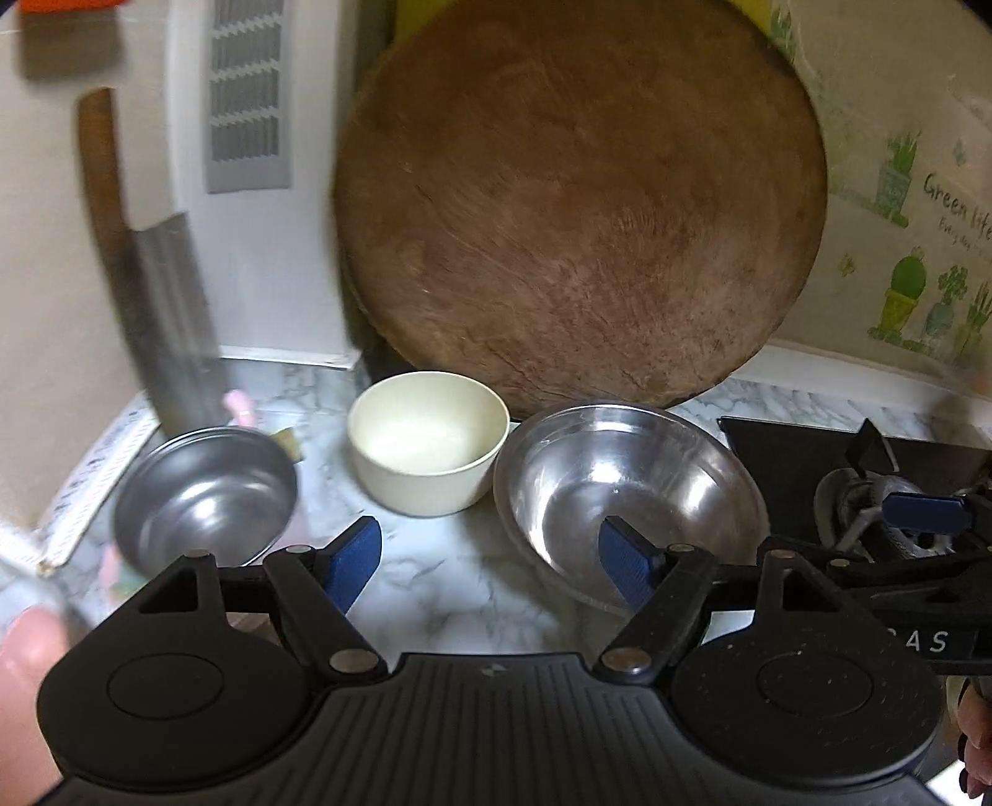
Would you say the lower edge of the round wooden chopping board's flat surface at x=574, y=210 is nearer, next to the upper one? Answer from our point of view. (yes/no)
no
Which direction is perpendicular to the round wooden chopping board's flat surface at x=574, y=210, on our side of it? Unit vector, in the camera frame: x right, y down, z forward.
(0.06, 0.64, -0.77)
